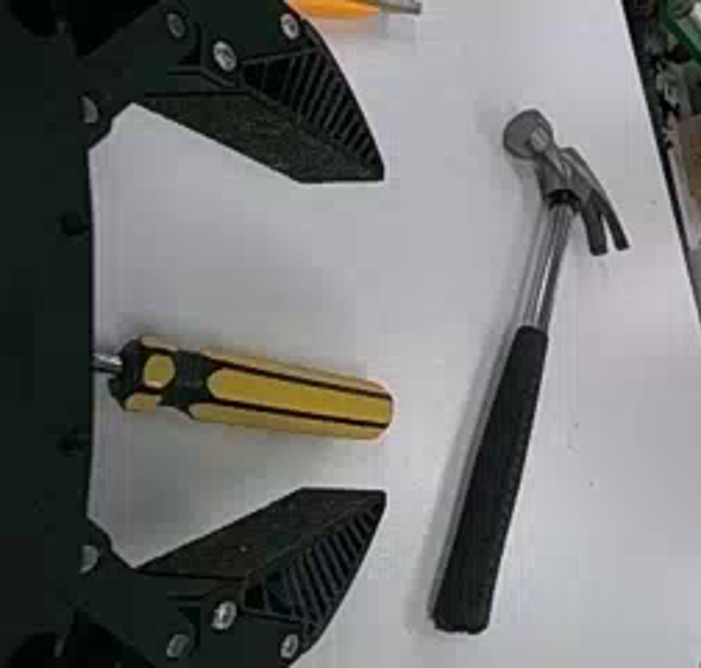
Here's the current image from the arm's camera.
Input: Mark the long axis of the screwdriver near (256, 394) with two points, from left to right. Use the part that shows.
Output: (90, 366) and (392, 416)
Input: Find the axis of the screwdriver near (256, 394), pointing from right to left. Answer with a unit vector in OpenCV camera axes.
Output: [-0.85, -0.25, -0.47]
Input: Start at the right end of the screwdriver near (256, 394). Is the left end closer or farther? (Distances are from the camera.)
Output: Closer
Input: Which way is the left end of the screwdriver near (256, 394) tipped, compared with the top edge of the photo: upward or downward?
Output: Up
